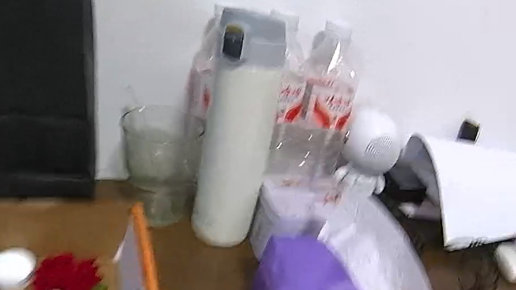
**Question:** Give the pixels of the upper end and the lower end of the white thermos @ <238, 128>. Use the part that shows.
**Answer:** <249, 9> and <218, 247>

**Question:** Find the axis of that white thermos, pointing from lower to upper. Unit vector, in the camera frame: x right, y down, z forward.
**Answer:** (0.17, -0.88, -0.45)

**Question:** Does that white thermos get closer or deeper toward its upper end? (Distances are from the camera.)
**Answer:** closer

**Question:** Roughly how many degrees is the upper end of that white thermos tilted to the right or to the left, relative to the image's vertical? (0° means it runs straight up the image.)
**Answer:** to the right by 7 degrees

